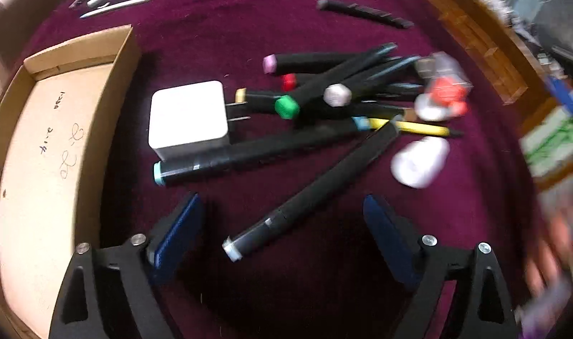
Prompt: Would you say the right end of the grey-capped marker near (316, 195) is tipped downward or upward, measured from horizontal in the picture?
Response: Up

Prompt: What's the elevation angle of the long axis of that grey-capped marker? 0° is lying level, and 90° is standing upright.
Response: 2 degrees

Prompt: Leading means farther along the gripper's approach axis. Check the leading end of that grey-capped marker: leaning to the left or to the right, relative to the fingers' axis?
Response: Right

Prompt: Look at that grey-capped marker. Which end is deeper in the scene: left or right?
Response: Right

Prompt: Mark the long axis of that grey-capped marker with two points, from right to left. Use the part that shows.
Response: (398, 126) and (227, 255)

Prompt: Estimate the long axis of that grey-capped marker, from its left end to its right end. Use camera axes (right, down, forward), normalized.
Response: x=0.80, y=-0.53, z=0.29

